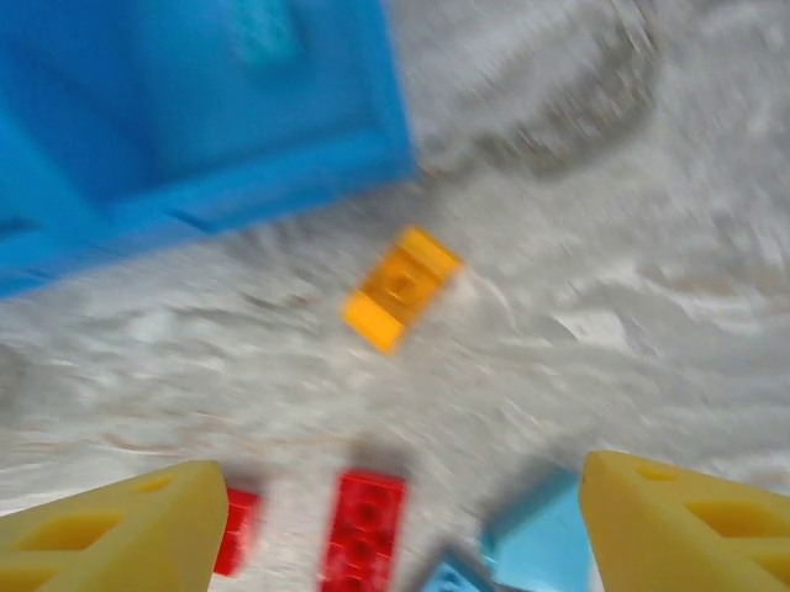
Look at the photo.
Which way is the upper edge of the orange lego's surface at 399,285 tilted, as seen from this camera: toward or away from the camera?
Away
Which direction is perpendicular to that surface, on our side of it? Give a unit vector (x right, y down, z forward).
x=-0.07, y=-0.19, z=-0.98
